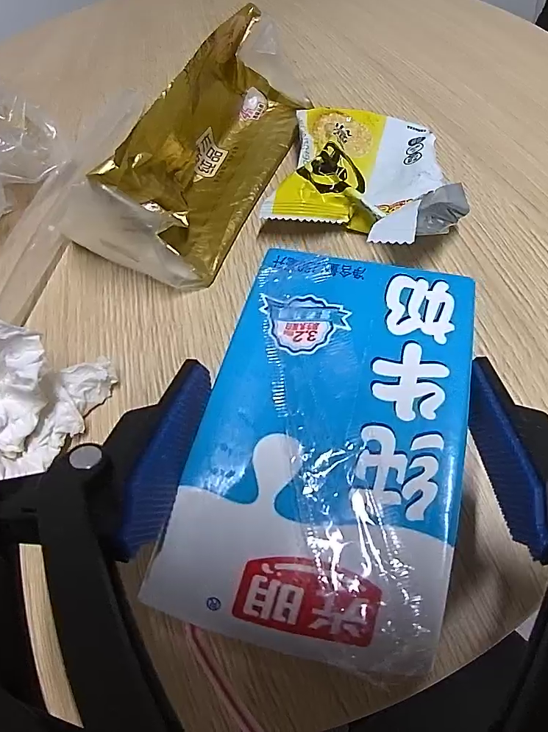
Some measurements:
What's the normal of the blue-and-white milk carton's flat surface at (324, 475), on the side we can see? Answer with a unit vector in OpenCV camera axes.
[-0.15, -0.48, -0.86]
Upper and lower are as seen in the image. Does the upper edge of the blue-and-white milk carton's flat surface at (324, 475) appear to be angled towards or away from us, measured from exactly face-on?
Away from us.
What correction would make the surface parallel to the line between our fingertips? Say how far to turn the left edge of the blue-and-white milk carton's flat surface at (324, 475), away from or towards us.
Turn it towards us by 2 degrees.
